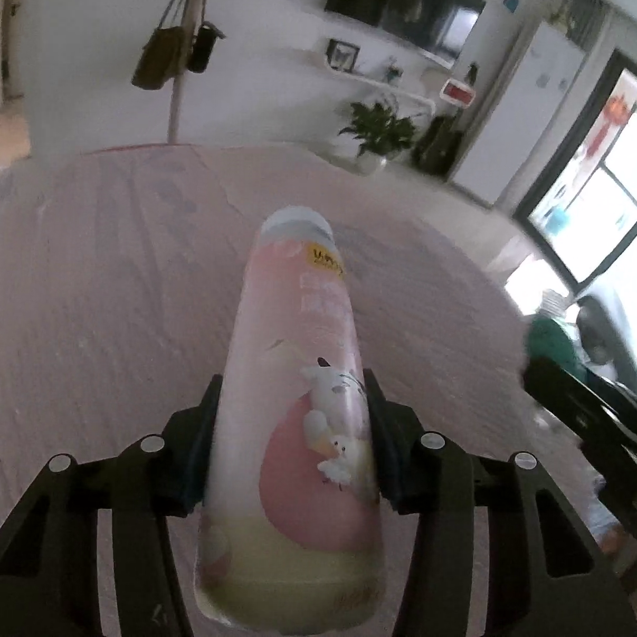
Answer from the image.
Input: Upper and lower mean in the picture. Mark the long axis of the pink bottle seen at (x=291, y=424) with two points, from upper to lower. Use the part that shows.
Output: (x=299, y=206) and (x=284, y=634)
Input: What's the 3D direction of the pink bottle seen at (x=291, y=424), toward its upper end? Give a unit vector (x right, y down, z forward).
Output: x=-0.02, y=-0.73, z=0.68
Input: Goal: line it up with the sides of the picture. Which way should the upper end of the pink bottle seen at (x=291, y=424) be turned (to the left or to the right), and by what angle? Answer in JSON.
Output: {"turn": "left", "degrees": 2}
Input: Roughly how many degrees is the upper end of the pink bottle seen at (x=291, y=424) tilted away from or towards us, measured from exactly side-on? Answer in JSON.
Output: {"direction": "away", "degrees": 40}
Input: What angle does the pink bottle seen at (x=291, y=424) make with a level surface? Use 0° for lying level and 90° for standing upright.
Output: 9°
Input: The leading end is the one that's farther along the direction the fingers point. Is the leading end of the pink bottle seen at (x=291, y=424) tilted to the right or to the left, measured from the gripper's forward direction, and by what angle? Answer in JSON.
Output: {"direction": "right", "degrees": 2}
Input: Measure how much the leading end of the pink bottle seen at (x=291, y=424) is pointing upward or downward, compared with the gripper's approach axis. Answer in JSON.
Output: {"direction": "up", "degrees": 28}
